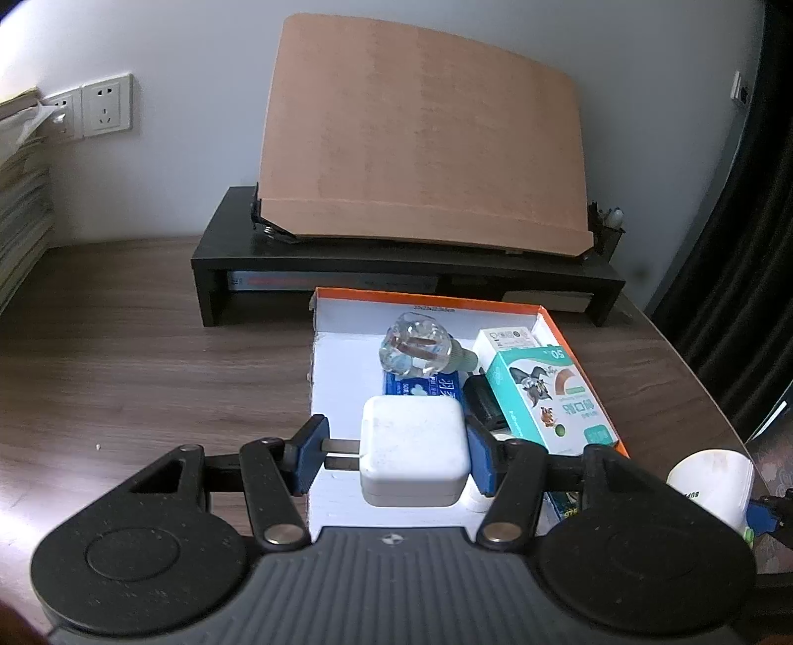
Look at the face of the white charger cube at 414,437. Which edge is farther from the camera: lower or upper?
the upper edge
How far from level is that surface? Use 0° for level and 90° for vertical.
9°
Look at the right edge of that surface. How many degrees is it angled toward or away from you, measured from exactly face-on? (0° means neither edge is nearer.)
away from me by 3°
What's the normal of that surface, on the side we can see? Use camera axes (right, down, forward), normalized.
(0.01, -0.78, -0.62)
